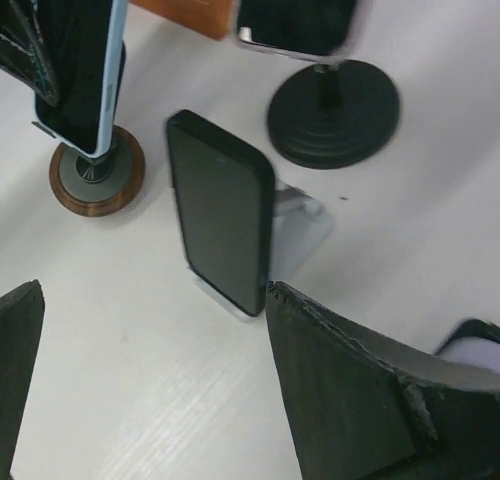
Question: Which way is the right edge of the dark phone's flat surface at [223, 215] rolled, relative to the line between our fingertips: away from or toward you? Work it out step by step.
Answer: Normal (right, down, forward): (-0.66, 0.59, -0.46)
Line between the fingertips: (0.98, 0.00, 0.21)
Result: toward me

